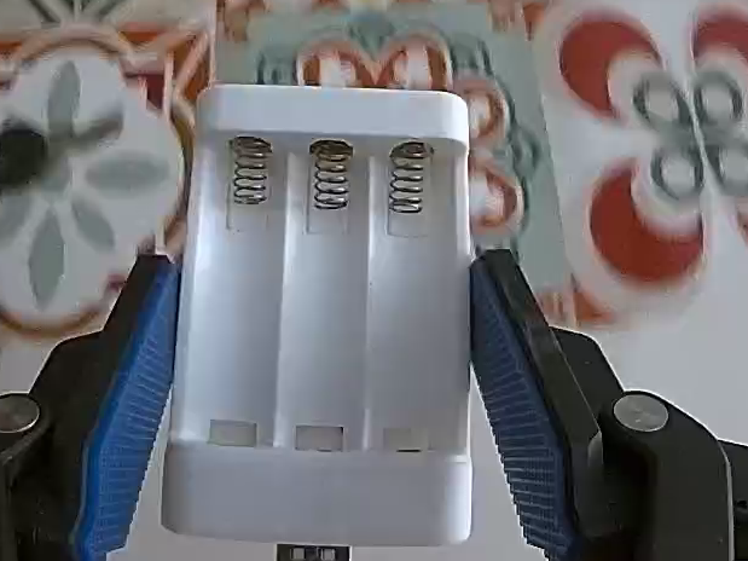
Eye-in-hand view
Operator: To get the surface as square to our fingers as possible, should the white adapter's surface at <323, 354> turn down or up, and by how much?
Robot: turn it down by 33°
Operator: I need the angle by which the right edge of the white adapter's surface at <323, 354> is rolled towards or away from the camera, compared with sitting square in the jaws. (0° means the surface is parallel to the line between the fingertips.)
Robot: towards by 1°
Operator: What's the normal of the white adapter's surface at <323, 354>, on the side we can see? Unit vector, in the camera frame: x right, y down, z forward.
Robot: x=0.05, y=-0.06, z=-1.00
